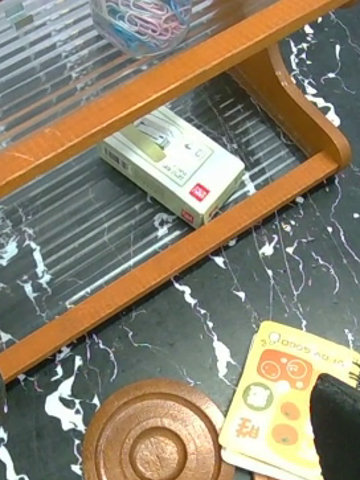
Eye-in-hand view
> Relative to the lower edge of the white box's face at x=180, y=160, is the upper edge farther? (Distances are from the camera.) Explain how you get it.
Normal (right, down, forward): (0.01, -0.35, -0.94)
Result: Yes
